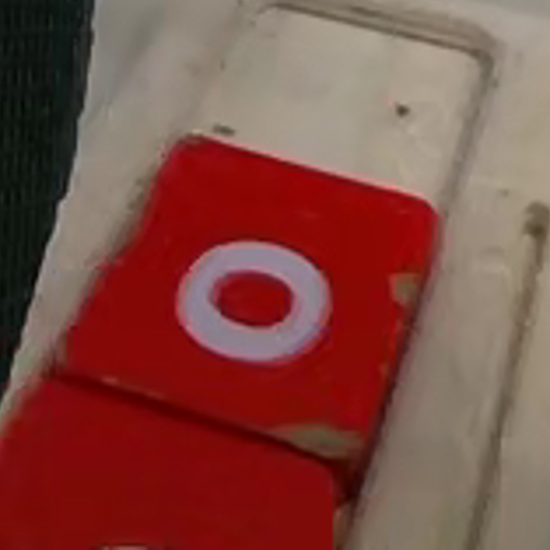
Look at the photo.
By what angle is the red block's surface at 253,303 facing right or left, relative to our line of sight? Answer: 4° right.
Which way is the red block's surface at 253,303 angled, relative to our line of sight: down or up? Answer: Up.
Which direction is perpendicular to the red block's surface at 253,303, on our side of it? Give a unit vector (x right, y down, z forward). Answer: x=0.07, y=-0.63, z=-0.77
